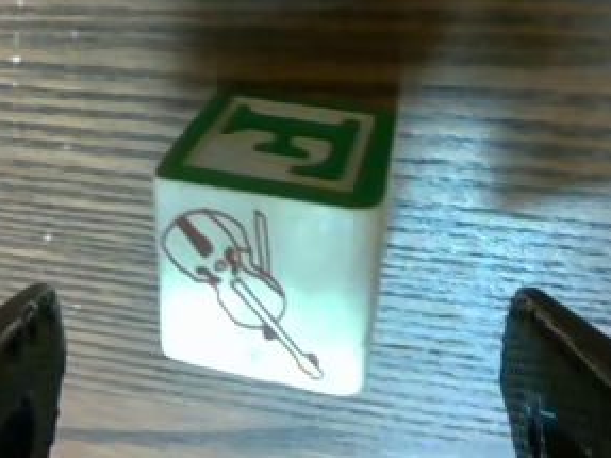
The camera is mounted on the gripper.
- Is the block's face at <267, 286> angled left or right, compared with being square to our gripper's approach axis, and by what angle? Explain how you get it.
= Normal (right, down, forward): x=-0.20, y=0.52, z=-0.83
Fingers: x=-0.02, y=-0.61, z=0.80
Result: 13 degrees left.
